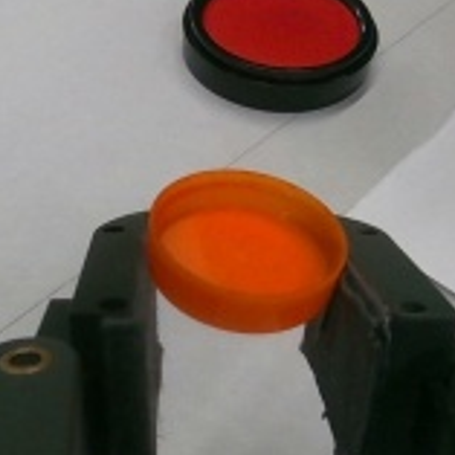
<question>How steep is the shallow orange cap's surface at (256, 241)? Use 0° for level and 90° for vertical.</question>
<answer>8°</answer>
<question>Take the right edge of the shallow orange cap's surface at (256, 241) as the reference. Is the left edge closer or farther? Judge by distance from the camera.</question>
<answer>closer</answer>
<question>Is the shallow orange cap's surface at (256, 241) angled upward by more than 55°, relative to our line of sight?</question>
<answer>nope</answer>
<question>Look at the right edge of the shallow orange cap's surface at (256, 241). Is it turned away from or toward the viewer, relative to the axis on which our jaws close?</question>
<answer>away from the viewer</answer>
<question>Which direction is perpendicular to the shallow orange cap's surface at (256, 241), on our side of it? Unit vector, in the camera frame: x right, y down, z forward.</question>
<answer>x=0.23, y=-0.66, z=-0.72</answer>
